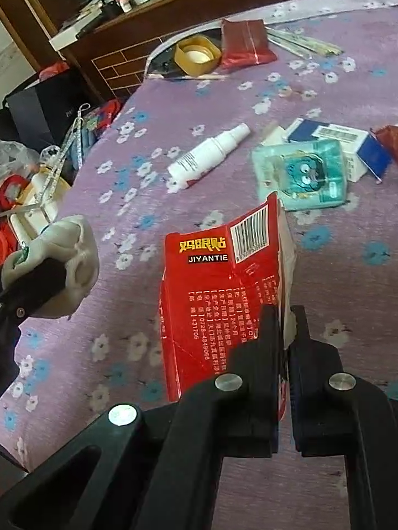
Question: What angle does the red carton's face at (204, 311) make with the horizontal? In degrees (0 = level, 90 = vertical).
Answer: 20 deg

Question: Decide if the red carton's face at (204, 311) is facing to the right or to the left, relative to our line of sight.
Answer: Left

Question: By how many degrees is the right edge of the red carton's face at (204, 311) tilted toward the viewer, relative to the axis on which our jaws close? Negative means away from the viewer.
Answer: -2

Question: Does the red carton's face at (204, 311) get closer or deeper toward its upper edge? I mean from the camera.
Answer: Deeper

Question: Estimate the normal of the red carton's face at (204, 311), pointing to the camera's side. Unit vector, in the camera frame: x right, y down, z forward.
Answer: x=-0.18, y=-0.32, z=-0.93

